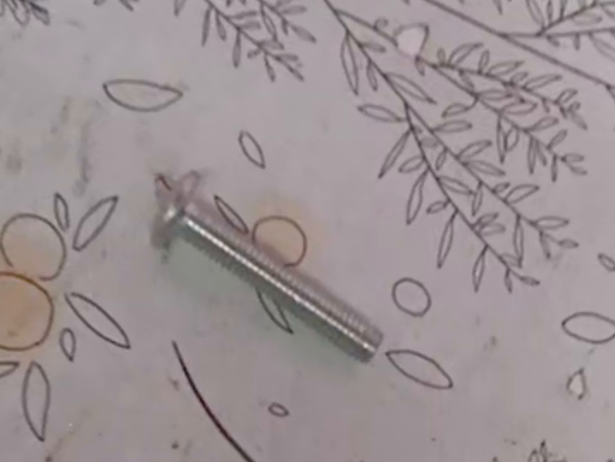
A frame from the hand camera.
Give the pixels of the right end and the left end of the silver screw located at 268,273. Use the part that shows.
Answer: 379,350 and 151,191
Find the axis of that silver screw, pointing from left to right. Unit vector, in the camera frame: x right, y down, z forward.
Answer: x=0.84, y=0.54, z=-0.03
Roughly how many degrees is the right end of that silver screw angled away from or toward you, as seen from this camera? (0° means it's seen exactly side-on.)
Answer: 2° toward me
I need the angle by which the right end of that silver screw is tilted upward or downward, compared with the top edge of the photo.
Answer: 35° downward
